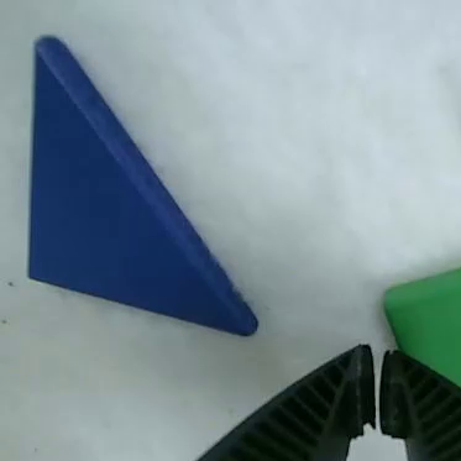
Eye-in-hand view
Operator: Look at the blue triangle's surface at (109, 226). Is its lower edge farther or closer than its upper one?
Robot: Farther.
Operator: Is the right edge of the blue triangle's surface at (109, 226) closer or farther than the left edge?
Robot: Closer.
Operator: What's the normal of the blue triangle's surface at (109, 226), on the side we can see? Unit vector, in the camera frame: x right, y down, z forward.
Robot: (-0.36, 0.28, -0.89)
